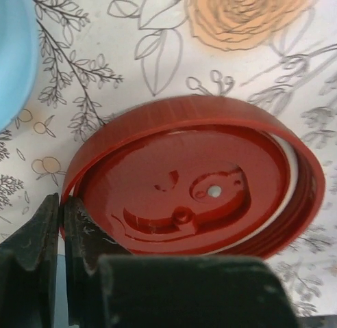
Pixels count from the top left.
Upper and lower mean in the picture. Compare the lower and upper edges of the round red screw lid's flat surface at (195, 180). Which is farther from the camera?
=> the lower edge
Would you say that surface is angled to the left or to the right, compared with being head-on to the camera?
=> to the right
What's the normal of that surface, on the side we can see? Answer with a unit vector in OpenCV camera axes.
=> (0.23, 0.64, -0.73)
